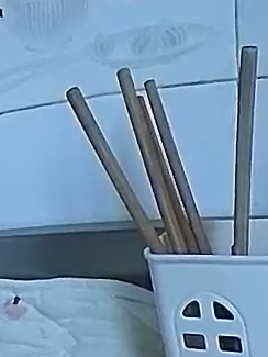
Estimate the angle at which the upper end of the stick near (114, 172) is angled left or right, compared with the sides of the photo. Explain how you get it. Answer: Ends: upper (70, 88); lower (160, 255)
Result: left by 29°
